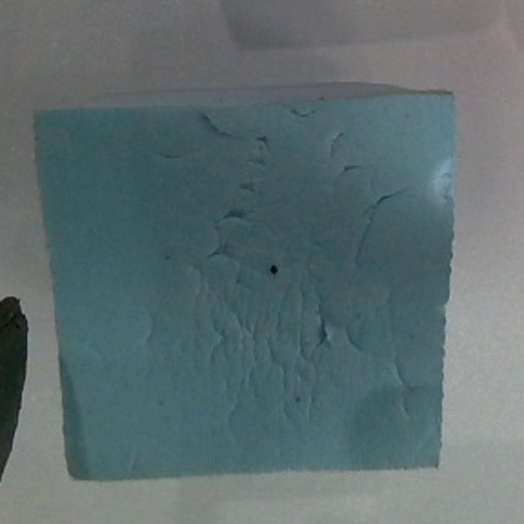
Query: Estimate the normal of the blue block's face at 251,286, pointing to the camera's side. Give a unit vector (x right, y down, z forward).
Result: [0.02, 0.26, -0.96]
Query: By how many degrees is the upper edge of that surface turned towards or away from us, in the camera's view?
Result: towards us by 17°
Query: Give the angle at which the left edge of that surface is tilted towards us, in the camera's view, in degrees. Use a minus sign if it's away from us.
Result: 1
